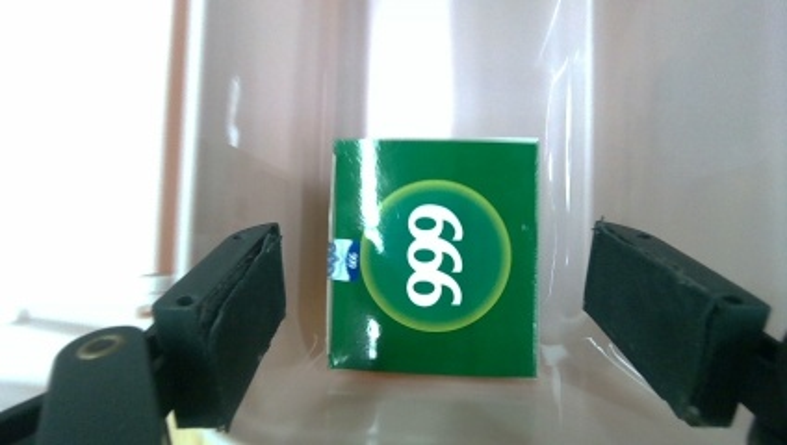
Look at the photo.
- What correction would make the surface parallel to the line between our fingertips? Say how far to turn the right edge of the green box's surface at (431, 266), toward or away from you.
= Turn it 6° away from me
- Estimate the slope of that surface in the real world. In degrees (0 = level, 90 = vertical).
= 2°
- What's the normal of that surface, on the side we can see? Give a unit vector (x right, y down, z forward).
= x=-0.10, y=-0.07, z=-0.99
